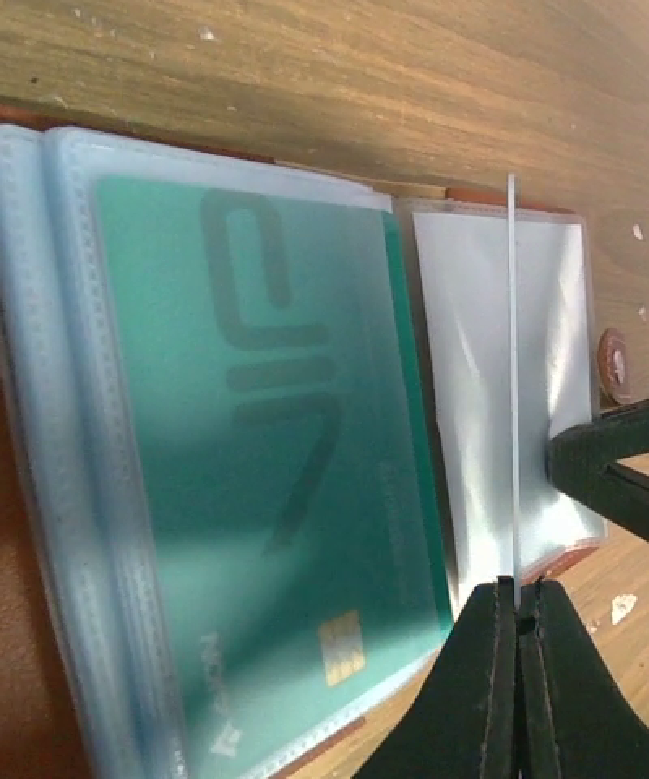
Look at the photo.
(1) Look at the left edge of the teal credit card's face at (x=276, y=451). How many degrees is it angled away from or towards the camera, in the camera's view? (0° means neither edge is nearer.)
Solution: 35 deg towards
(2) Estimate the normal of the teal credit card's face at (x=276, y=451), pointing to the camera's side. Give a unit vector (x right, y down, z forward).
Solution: x=0.62, y=-0.01, z=-0.78
